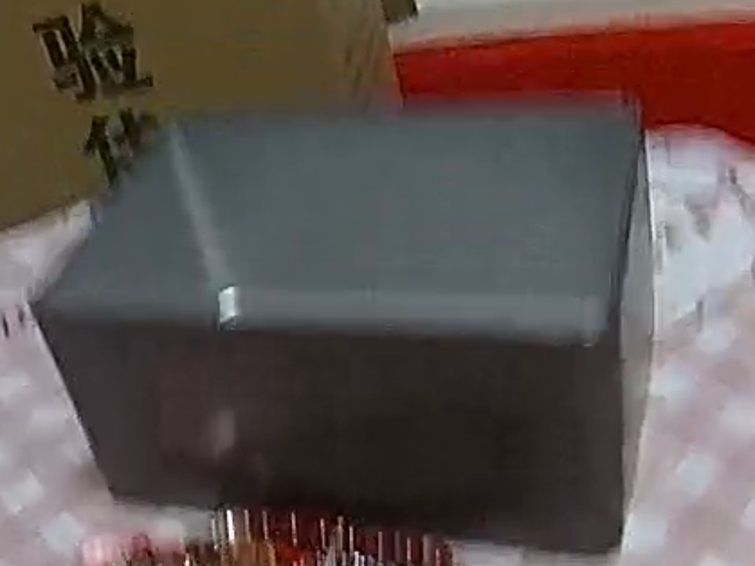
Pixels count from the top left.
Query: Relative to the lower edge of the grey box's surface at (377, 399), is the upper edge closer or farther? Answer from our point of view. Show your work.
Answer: Normal (right, down, forward): (-0.26, 0.58, -0.77)
Result: closer
